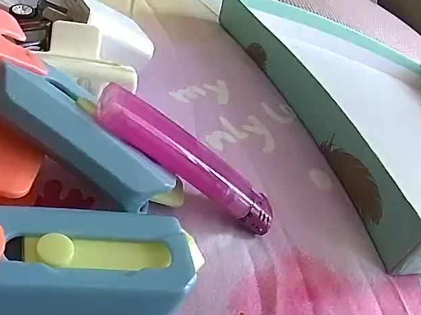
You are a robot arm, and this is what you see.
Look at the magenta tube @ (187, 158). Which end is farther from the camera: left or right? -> The right end
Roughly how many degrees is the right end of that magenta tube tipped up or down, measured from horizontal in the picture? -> 36° down
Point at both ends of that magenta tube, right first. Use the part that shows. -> (271, 226) and (97, 98)
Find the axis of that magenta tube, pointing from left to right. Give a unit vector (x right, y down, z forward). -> (0.71, 0.53, 0.46)
